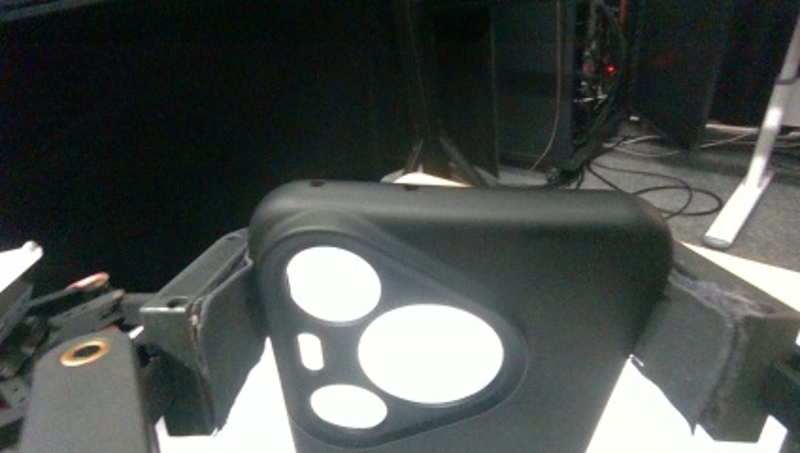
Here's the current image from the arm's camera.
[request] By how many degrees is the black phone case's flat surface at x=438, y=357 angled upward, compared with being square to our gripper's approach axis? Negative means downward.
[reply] -6
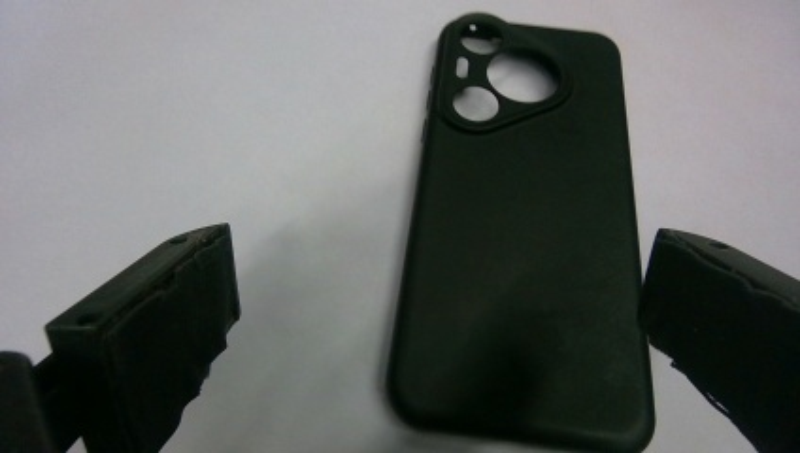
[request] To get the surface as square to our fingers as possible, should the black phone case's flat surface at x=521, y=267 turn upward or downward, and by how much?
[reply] turn it 41 deg down
